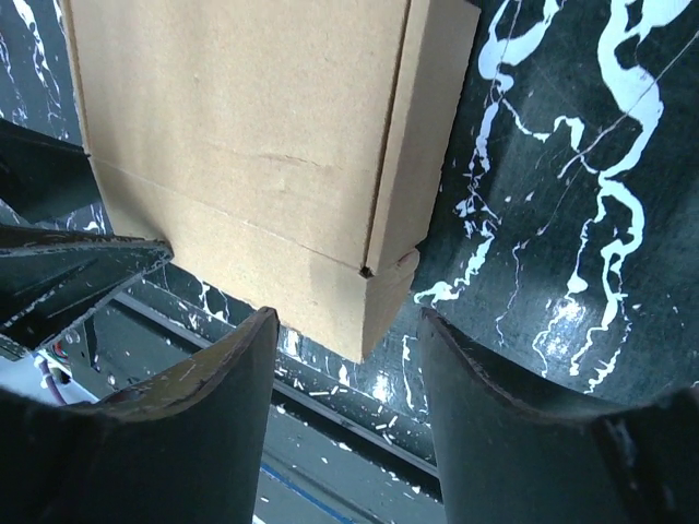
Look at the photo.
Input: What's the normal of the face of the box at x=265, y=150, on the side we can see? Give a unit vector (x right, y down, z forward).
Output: [-0.53, 0.29, -0.80]
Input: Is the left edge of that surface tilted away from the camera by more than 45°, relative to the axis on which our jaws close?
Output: nope
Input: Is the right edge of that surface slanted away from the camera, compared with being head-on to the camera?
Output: nope
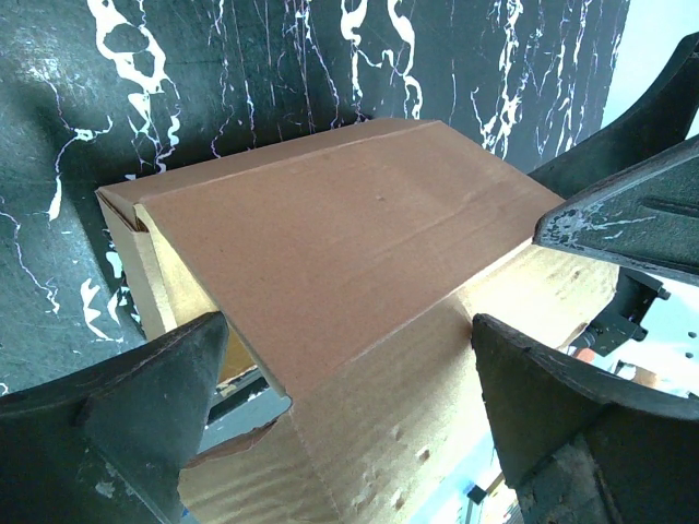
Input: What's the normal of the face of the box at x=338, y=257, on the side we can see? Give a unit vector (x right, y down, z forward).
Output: [0.16, -0.72, -0.67]
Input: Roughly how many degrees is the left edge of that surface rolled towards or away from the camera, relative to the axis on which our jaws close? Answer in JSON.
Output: {"direction": "towards", "degrees": 9}
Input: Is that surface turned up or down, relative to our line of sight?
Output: up
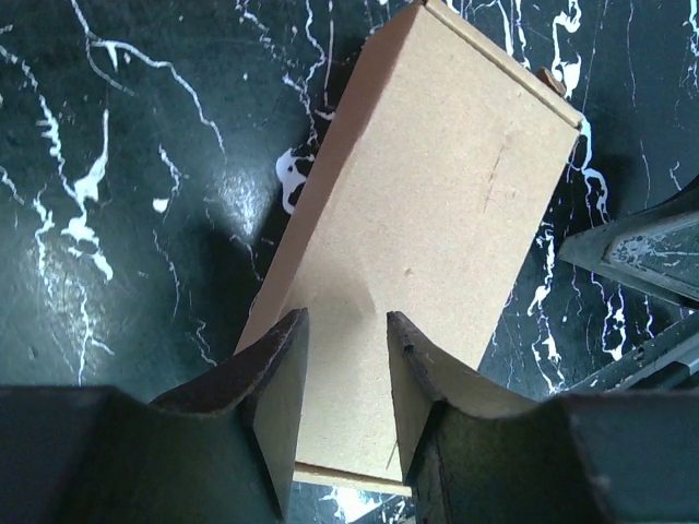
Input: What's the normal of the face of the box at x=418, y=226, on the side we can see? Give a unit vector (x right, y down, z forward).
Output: [0.35, 0.14, -0.93]
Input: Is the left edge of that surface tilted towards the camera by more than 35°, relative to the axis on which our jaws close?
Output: nope
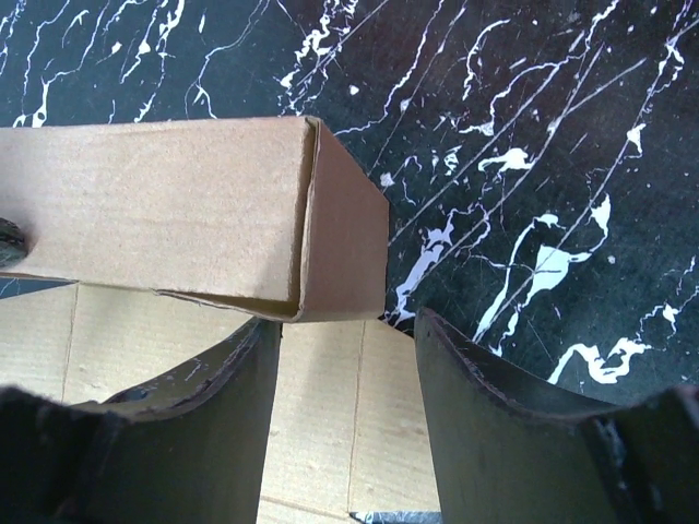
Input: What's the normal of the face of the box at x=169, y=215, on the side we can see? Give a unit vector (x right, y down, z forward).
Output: [-0.30, -0.12, -0.95]
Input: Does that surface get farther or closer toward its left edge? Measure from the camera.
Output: farther
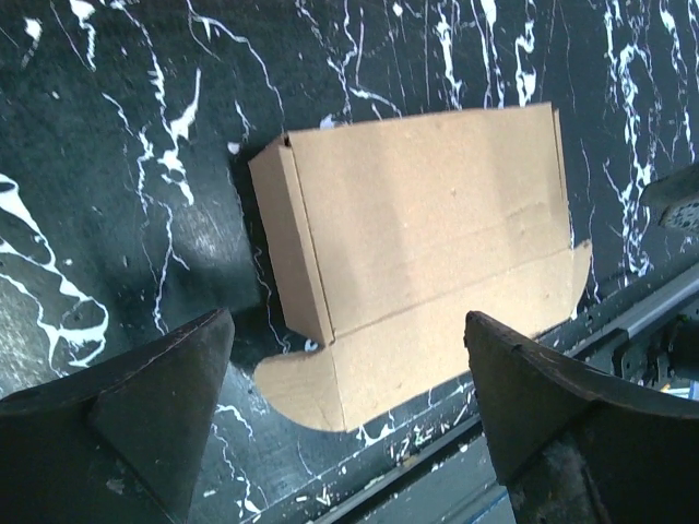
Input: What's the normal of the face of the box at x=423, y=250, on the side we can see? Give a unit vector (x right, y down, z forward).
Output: [0.47, 0.07, -0.88]
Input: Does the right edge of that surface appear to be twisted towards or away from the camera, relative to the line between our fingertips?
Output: away
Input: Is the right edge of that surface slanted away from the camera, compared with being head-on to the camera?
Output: yep
